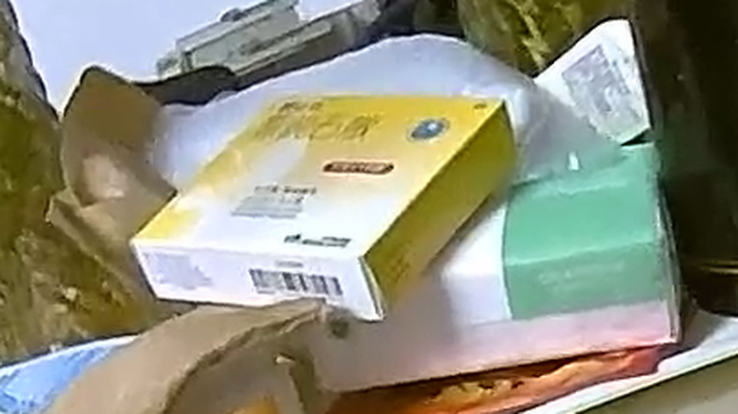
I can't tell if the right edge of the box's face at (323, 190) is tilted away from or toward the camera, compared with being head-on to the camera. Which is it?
toward the camera
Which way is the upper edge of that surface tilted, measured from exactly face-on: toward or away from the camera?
away from the camera
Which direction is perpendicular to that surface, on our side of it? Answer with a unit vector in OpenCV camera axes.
(-0.31, -0.80, -0.51)
